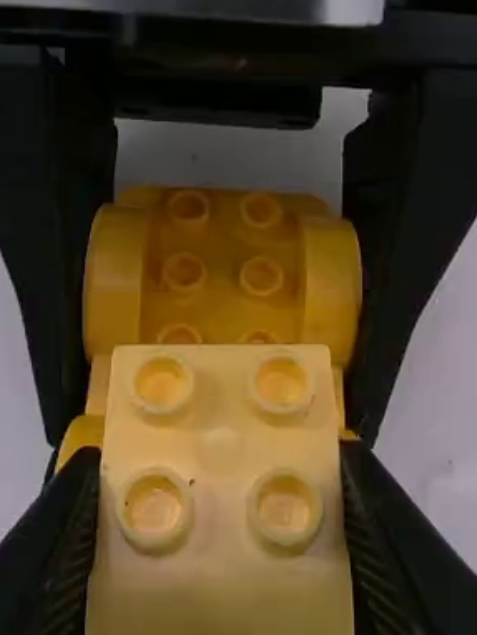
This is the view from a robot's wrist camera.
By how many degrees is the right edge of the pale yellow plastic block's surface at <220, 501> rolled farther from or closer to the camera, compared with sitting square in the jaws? 3° farther
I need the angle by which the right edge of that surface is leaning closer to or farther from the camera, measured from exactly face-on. 1° farther
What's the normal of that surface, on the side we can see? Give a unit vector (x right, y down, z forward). (0.05, -0.38, -0.92)
